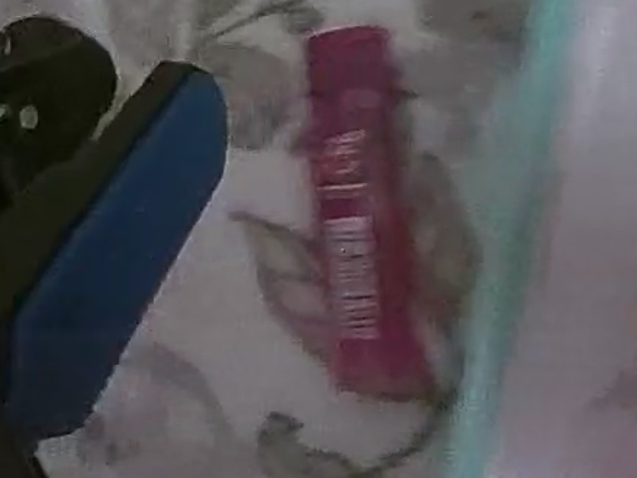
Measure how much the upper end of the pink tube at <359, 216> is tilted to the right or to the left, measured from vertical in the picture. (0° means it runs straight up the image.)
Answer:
6 degrees left
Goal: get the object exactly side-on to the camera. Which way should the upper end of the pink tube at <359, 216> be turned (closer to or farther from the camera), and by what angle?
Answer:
turn it 3 degrees closer to the camera
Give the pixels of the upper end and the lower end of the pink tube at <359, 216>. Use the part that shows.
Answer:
<345, 27> and <382, 402>
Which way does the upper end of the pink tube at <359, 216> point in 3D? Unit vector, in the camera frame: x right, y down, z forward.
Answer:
[-0.07, -1.00, 0.02]
